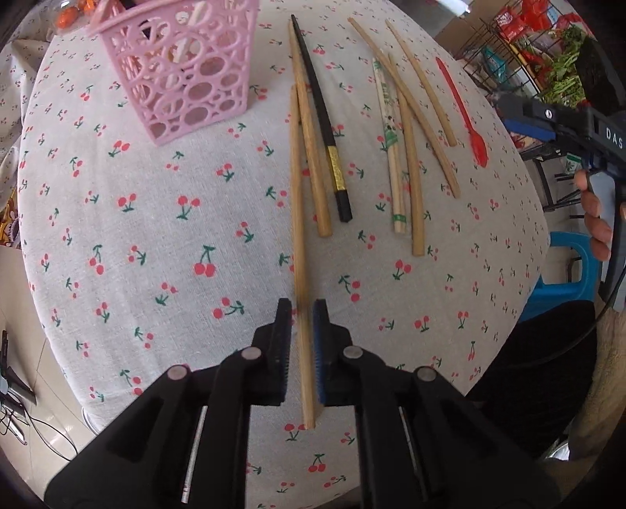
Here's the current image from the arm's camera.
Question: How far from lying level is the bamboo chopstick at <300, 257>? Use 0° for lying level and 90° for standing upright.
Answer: 4°

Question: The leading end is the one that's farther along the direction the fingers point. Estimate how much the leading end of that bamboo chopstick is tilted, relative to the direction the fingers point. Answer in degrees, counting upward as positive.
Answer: 62

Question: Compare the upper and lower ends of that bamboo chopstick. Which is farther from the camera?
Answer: upper

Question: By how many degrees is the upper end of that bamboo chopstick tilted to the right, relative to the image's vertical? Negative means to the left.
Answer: -3

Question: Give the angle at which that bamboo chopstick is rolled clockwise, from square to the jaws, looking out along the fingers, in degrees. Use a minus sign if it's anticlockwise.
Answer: -3

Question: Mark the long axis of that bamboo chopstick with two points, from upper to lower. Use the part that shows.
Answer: <292, 85> and <309, 428>

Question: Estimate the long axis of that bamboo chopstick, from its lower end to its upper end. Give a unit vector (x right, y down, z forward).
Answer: x=-0.06, y=-0.98, z=0.17

